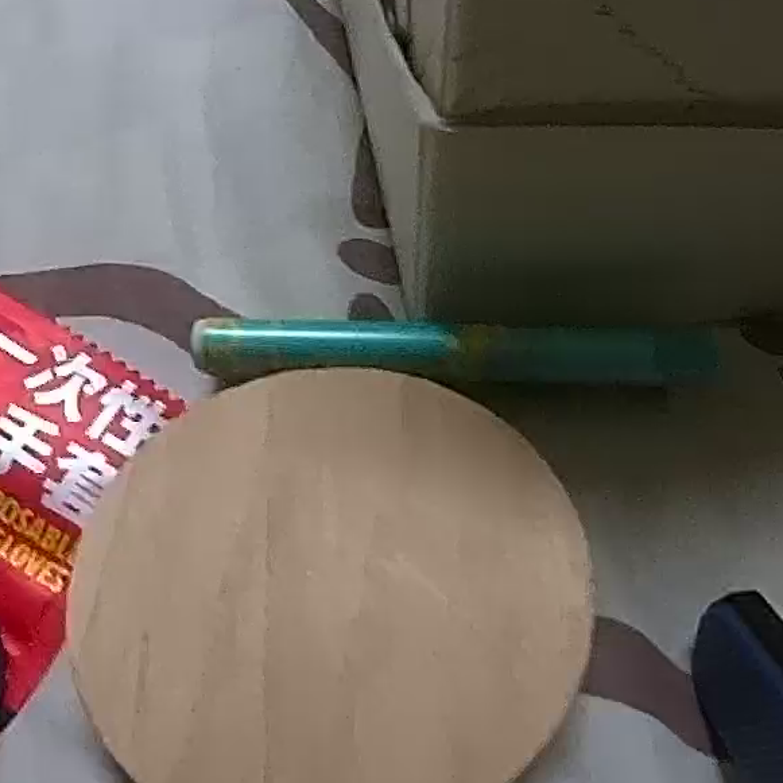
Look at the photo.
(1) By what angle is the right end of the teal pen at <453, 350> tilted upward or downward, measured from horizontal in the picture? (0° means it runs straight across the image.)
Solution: Downward by 2 degrees
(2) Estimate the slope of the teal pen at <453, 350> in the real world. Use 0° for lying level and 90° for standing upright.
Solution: 0 degrees
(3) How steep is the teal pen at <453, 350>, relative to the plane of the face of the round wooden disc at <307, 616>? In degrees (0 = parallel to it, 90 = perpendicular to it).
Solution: 3 degrees
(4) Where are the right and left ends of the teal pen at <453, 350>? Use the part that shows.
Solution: <716, 361> and <190, 341>
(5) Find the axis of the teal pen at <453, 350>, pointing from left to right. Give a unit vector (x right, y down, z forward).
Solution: x=1.00, y=0.04, z=0.02
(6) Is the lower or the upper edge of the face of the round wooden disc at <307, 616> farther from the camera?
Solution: The upper edge
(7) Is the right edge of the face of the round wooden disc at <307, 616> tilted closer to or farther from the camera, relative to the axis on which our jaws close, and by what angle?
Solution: Closer to the camera by 4 degrees
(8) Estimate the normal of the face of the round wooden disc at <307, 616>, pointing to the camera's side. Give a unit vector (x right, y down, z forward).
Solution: x=-0.01, y=-0.57, z=-0.82
